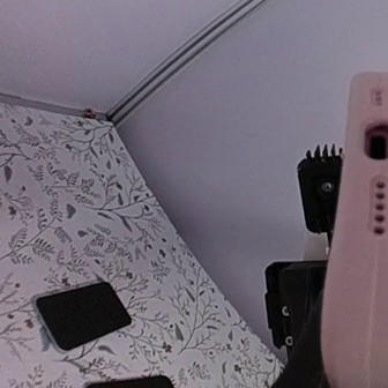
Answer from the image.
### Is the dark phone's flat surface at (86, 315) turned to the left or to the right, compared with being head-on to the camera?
Right

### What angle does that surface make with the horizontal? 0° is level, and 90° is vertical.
1°

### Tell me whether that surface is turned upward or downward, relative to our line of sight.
Up

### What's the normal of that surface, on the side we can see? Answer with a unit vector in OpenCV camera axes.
(0.71, -0.58, -0.39)

